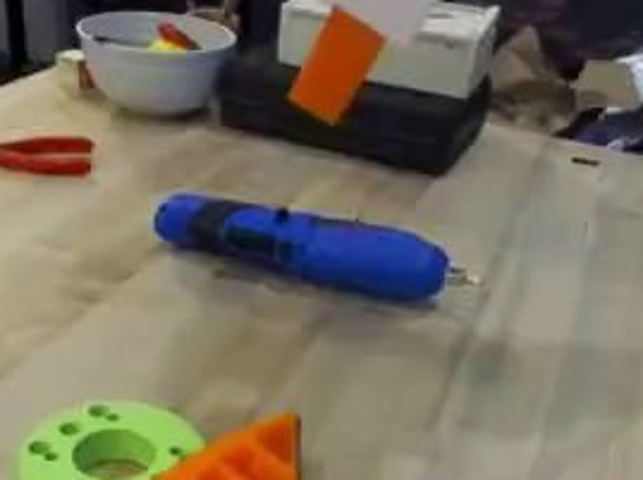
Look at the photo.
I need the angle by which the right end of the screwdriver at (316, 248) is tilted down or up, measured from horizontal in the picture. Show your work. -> Ends: right (476, 283); left (156, 212)
Result: 13 degrees down
